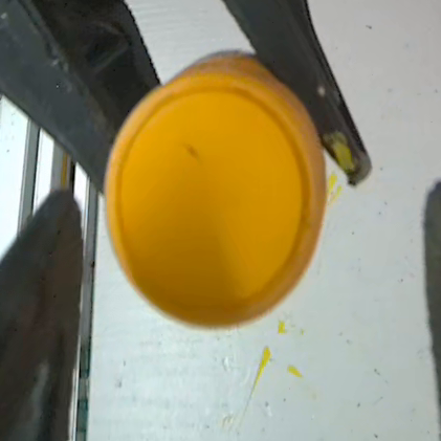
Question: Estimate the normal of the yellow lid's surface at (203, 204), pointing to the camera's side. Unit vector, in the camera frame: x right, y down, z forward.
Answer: (-0.14, 0.26, -0.95)

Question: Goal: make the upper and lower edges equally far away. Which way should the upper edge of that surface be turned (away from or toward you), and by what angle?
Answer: turn it away from me by 14 degrees

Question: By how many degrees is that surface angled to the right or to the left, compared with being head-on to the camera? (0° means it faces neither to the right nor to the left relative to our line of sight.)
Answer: left by 10 degrees

